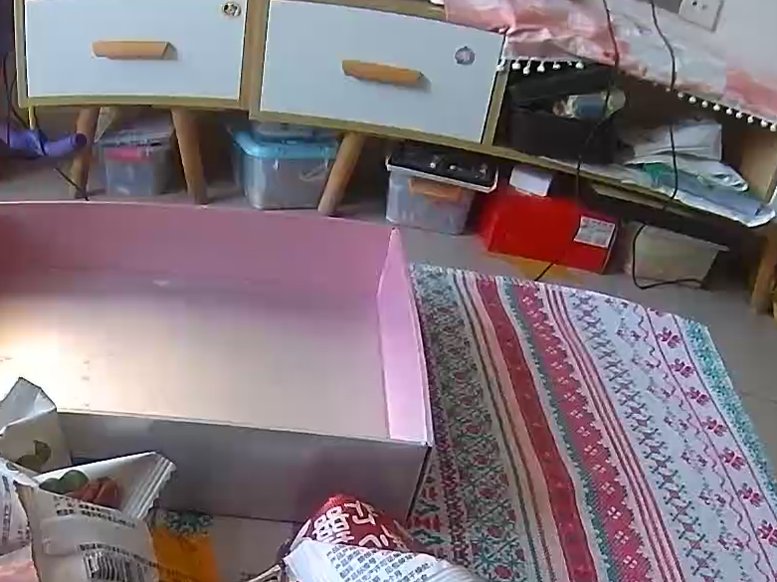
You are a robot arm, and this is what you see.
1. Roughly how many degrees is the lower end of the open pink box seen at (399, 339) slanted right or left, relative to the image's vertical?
5 degrees right
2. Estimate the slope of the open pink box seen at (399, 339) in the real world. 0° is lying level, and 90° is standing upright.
3 degrees
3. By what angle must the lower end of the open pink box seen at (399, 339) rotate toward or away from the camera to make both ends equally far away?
turn it 56 degrees away from the camera
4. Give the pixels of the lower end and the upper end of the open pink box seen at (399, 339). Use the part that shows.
(409, 447) and (388, 231)
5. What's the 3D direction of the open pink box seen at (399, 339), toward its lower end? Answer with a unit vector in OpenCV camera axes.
[0.04, 0.53, -0.85]
